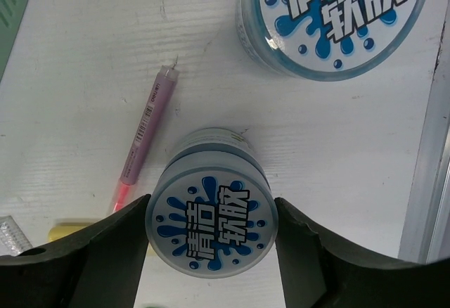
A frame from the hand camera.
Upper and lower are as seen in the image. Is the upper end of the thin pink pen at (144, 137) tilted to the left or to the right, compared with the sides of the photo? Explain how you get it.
Ends: upper (174, 60); lower (115, 213)
Result: to the right
